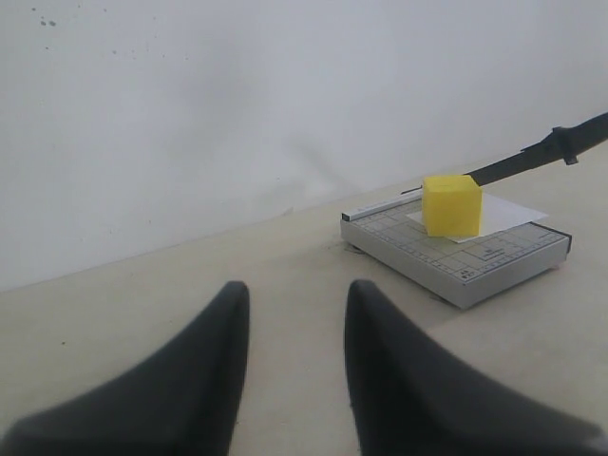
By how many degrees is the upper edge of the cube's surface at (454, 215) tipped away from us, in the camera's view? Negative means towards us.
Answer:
-24
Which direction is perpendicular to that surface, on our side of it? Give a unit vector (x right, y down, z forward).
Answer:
[-0.12, 0.42, -0.90]
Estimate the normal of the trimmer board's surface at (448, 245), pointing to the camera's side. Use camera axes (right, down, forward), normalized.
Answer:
[-0.08, -0.90, -0.43]
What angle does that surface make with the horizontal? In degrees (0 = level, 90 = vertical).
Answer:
2 degrees.
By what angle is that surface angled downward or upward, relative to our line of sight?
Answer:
Upward by 62 degrees.
